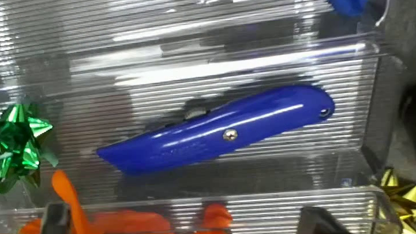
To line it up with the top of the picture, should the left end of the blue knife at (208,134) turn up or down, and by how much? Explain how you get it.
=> Ends: left (101,170); right (331,93)
Result: Turn it 19 deg up.
